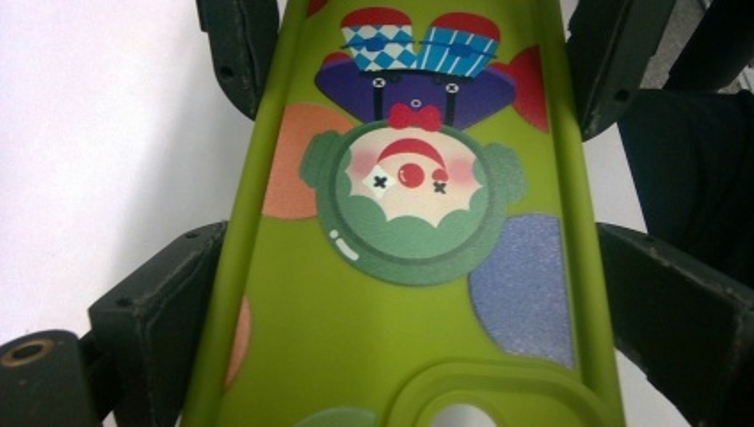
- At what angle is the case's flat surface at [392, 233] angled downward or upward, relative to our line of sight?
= 19 deg upward.
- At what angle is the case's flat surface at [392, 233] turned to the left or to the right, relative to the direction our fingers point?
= 1 deg to the left.
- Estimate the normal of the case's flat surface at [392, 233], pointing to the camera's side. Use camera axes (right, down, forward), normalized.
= [-0.01, -0.38, -0.93]
